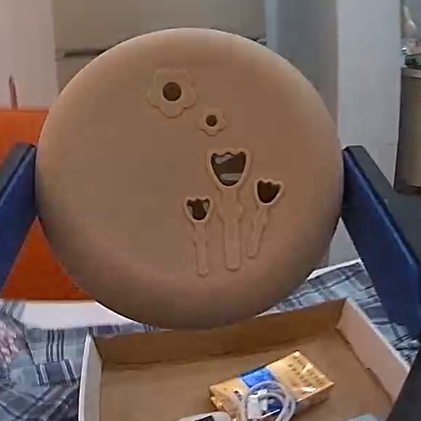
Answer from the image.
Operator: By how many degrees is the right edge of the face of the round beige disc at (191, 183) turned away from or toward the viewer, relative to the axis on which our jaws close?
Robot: 1° toward the viewer
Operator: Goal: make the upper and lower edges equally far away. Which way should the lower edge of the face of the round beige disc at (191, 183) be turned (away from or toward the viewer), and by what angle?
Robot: Turn it 9° away from the viewer
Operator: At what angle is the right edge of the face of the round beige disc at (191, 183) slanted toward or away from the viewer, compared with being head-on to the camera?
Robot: 1° away from the viewer
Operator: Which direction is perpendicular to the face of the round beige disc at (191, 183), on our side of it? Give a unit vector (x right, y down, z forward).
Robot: x=0.06, y=-0.10, z=-0.99
